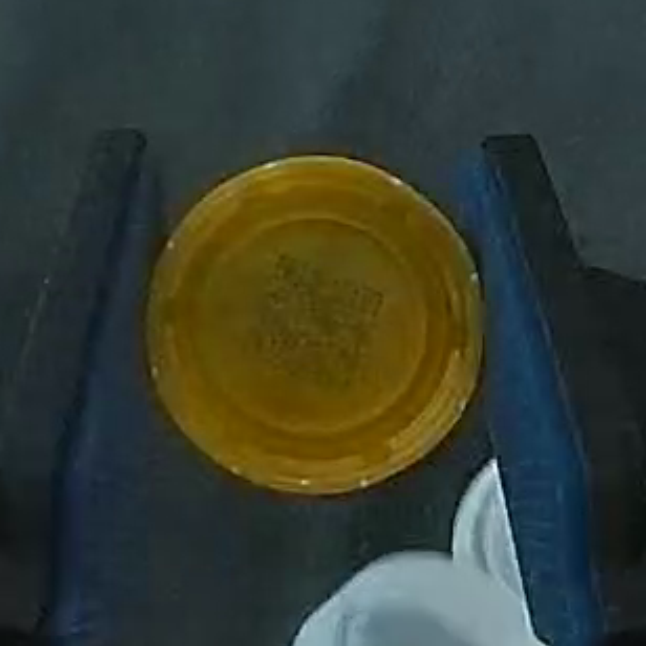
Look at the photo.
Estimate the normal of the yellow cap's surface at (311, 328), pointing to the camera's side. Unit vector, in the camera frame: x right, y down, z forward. x=-0.05, y=0.04, z=-1.00
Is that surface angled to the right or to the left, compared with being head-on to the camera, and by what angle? Left by 3°
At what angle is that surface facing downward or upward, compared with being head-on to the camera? Down by 3°
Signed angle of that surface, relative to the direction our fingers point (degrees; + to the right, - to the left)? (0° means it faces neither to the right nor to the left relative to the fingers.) -5
